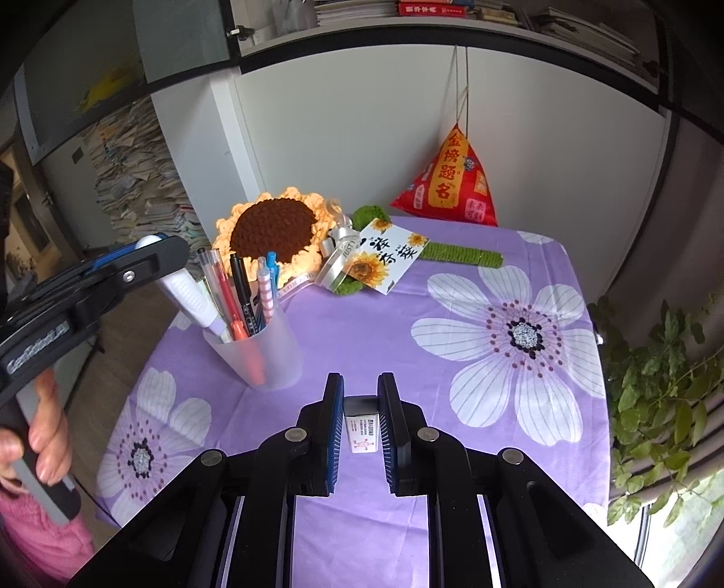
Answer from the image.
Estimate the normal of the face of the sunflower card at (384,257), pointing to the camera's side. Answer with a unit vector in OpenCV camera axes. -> x=-0.08, y=-0.58, z=-0.81
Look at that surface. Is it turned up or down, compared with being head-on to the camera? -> up
